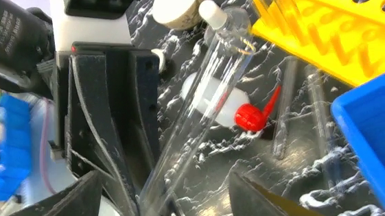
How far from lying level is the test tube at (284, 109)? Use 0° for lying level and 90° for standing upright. 2 deg
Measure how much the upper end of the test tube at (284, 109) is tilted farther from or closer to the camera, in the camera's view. farther from the camera by 19 deg
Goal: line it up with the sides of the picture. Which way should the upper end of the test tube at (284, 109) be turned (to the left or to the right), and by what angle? turn it to the left by 9 deg
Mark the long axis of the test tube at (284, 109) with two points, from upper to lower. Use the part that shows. (293, 56) and (276, 159)
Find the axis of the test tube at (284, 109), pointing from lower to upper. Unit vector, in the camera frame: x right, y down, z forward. x=0.20, y=-0.94, z=0.27
